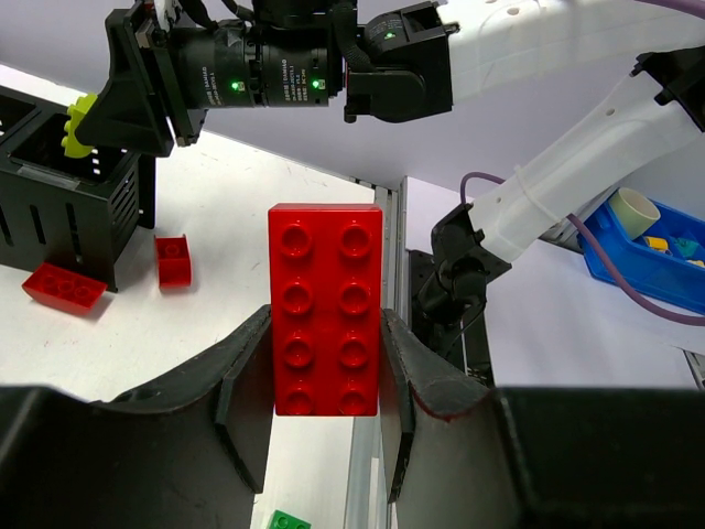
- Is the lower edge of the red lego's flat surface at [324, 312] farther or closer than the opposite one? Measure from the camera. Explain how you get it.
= Normal (right, down, forward): x=0.03, y=0.22, z=-0.98
Result: farther
